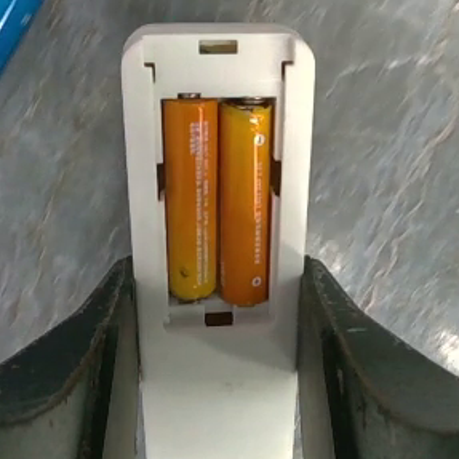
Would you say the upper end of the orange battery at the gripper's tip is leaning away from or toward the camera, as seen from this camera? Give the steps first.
Ends: upper (192,96); lower (191,299)
Axis, lower to upper (right, down, forward): x=0.03, y=-0.91, z=-0.42
Result: toward
